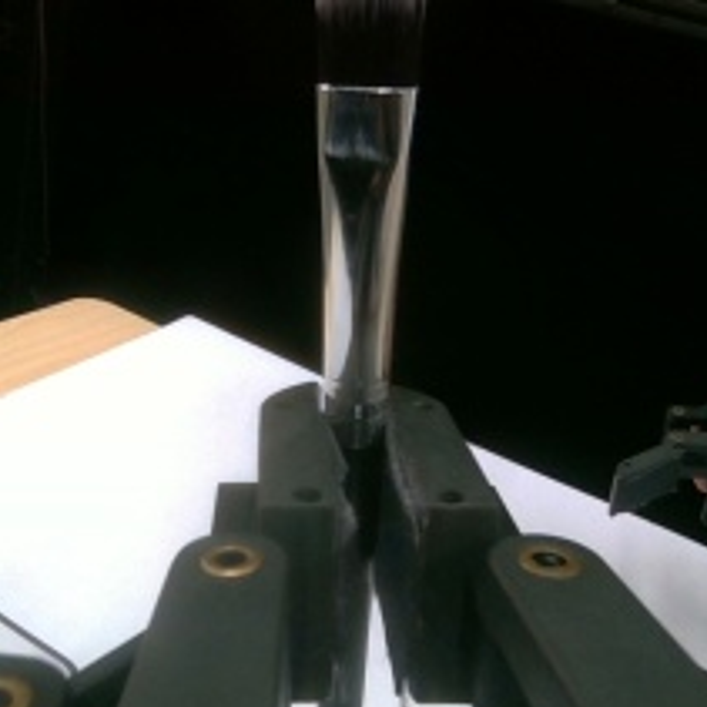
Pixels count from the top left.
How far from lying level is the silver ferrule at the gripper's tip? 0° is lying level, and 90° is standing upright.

75 deg

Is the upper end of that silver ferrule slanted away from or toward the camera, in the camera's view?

Toward

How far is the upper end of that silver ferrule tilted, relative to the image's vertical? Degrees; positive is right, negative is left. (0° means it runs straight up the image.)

2

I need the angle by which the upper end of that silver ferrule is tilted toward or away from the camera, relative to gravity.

5 deg toward

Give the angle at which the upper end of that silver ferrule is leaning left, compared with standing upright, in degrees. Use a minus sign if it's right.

15

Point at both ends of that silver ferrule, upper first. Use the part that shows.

(x=368, y=85) and (x=354, y=447)

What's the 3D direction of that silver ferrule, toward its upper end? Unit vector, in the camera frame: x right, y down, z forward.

[0.03, -0.89, -0.46]

